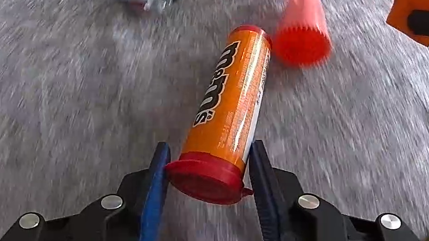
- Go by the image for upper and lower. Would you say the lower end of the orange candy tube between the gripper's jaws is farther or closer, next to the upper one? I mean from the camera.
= Closer
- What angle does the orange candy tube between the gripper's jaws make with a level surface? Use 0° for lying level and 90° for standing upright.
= 9°
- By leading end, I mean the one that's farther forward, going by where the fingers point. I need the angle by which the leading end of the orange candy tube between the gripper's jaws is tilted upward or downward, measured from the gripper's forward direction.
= 30° up
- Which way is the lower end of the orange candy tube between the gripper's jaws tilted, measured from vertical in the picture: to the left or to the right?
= Left
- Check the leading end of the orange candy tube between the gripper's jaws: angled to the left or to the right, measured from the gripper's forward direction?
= Right
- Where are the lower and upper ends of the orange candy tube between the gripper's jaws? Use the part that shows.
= 202,200 and 250,25
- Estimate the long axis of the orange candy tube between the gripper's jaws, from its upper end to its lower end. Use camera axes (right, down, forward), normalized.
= x=-0.24, y=0.78, z=-0.58
